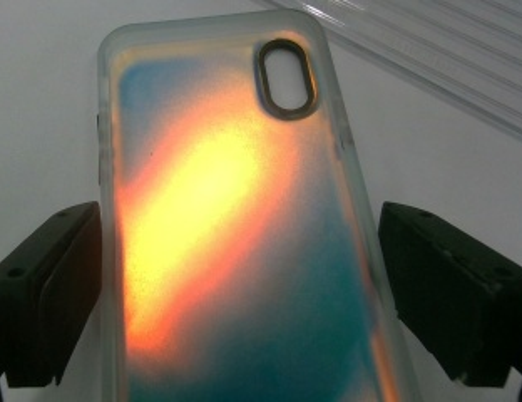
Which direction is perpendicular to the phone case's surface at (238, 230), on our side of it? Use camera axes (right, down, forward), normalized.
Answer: x=0.14, y=-0.31, z=-0.94
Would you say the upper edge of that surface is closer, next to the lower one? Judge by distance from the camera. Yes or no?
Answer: no
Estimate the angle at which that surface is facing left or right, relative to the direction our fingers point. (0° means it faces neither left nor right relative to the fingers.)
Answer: 0°
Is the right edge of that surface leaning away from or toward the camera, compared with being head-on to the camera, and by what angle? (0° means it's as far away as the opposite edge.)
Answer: away from the camera by 5°
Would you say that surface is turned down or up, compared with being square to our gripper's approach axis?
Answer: up
